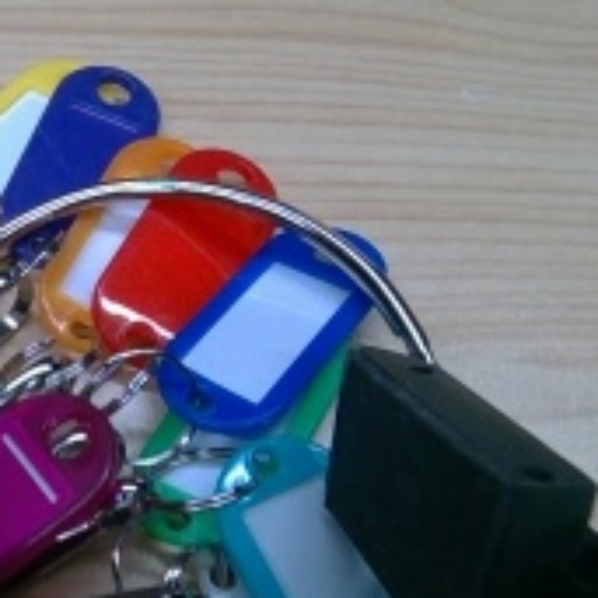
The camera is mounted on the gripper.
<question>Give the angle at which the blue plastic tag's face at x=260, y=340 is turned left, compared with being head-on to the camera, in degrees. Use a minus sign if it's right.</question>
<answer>-15</answer>
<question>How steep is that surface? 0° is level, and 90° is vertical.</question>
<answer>6°</answer>
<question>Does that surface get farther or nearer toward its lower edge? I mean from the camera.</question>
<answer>nearer</answer>
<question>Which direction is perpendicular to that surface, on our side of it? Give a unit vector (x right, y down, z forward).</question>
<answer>(0.27, -0.46, -0.85)</answer>
